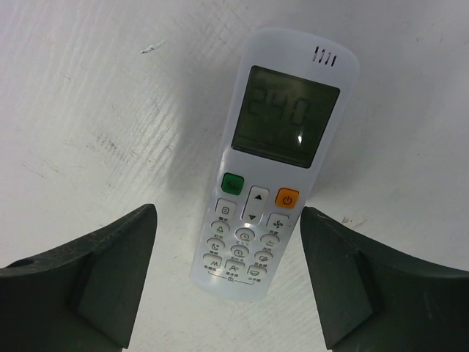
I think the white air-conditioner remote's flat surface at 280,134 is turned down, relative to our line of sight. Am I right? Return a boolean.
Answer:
True
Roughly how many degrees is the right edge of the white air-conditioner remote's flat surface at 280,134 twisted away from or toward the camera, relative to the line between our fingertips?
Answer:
6° toward the camera
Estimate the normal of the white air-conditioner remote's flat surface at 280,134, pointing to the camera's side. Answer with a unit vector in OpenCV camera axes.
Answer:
x=-0.09, y=0.41, z=-0.91
